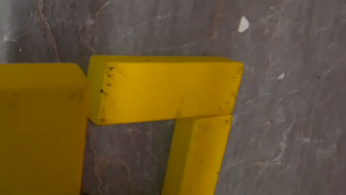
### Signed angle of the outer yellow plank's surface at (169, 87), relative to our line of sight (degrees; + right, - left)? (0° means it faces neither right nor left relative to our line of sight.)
47

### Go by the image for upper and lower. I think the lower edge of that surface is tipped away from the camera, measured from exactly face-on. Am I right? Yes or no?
yes

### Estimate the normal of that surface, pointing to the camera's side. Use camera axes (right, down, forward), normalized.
(0.70, 0.34, -0.63)

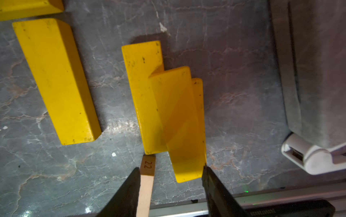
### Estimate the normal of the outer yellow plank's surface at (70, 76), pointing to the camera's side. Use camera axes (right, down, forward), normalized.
(0.03, 0.28, -0.96)

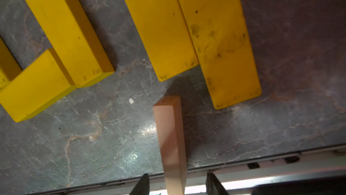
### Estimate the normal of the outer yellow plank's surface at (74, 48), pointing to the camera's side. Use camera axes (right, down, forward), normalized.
(-0.24, 0.21, -0.95)

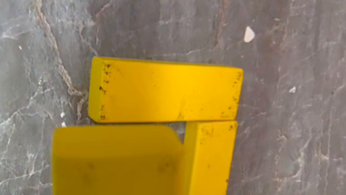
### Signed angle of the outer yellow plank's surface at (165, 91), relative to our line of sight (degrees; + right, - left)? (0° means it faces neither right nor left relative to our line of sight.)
36

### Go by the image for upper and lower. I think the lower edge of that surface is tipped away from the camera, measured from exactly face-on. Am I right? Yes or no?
yes

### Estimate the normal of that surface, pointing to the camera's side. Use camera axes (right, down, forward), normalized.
(0.59, 0.22, -0.78)

